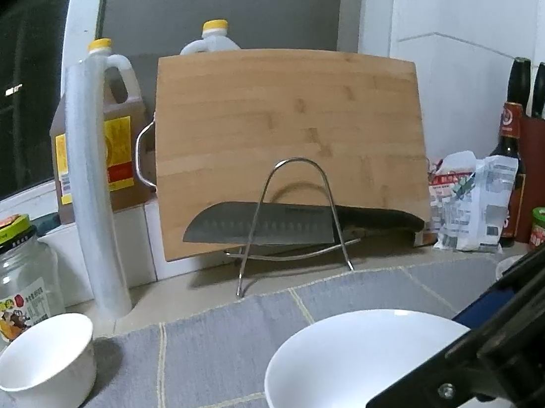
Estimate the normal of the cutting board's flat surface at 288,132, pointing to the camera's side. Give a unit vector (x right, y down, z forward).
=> [0.21, -0.12, -0.97]
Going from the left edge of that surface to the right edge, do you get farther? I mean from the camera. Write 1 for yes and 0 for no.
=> 1
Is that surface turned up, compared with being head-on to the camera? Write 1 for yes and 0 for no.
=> 1
